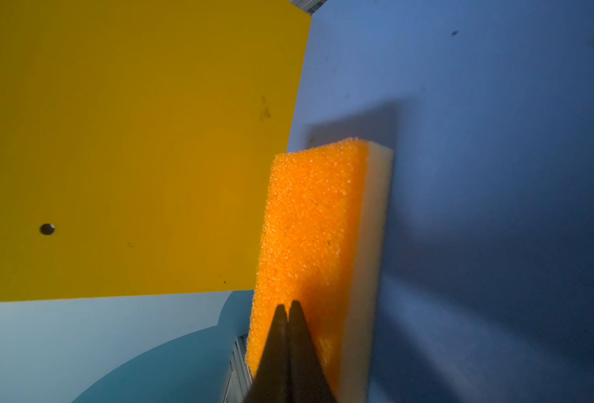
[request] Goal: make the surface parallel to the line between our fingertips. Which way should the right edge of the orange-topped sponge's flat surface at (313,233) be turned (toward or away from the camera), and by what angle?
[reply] Turn it away from the camera by 56 degrees.
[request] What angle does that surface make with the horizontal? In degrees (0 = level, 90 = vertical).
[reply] 6 degrees.
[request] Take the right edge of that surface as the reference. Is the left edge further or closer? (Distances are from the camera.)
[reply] Further.
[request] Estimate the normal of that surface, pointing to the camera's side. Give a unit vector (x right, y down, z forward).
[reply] [-0.80, -0.12, -0.59]
